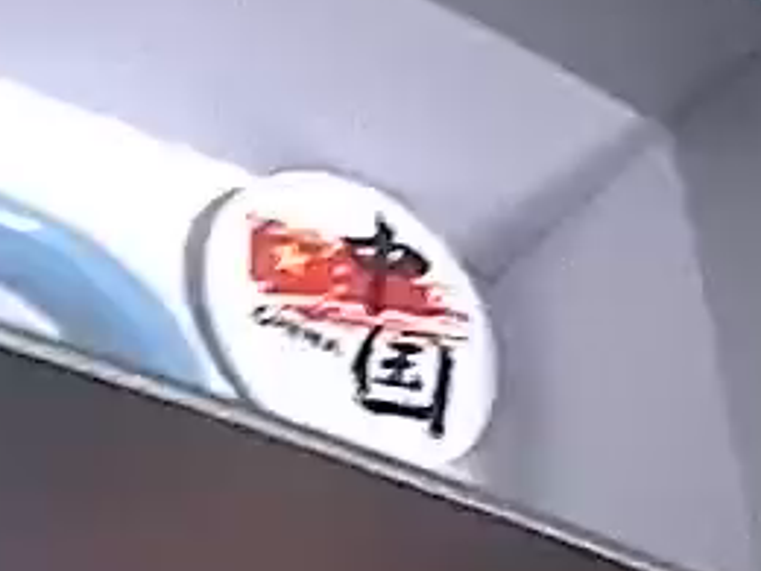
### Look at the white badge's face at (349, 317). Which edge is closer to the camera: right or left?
Left

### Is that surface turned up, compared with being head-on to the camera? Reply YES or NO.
YES

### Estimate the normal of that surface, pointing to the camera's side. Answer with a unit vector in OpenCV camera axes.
x=0.56, y=-0.48, z=-0.68

